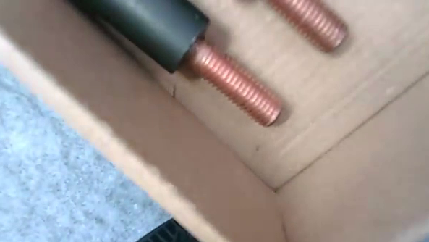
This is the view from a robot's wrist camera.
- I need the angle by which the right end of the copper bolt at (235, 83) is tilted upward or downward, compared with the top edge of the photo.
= down by 39°
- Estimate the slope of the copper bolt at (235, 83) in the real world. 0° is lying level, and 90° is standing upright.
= 3°
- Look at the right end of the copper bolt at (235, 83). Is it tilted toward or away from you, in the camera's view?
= away
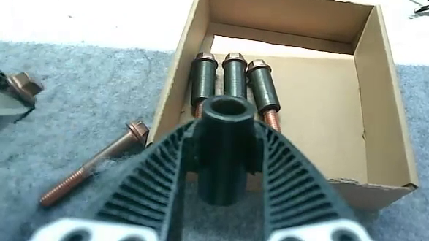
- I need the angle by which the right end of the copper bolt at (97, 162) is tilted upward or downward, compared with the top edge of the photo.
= up by 37°
